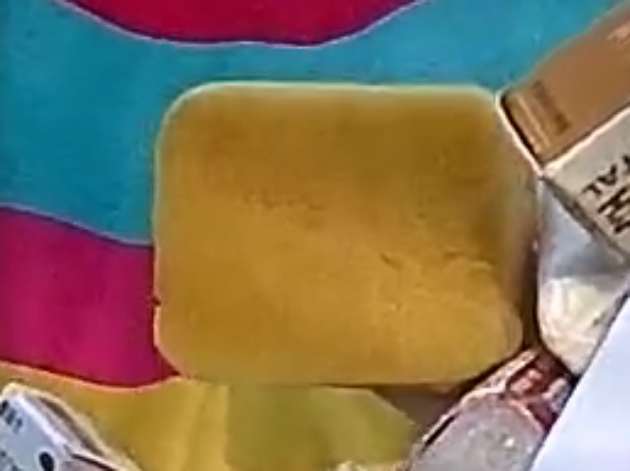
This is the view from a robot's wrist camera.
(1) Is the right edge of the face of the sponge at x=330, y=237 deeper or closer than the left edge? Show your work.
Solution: Normal (right, down, forward): (-0.40, 0.03, -0.91)
Result: closer
